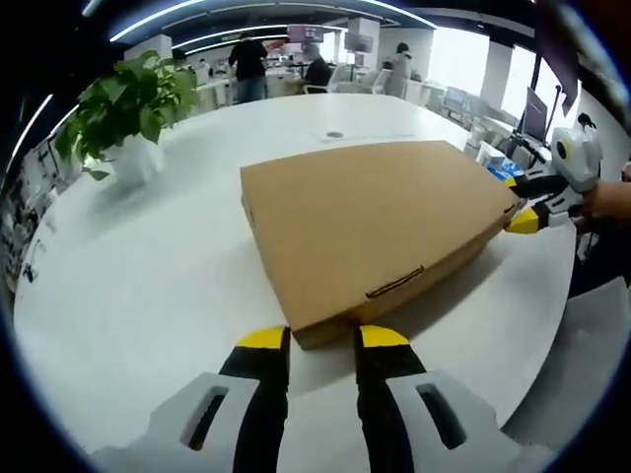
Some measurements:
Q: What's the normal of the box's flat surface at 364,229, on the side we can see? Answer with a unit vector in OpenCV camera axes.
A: x=0.01, y=-0.63, z=-0.78
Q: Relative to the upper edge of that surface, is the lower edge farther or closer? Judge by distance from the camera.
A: Closer
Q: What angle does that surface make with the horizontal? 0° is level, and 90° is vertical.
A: 2°
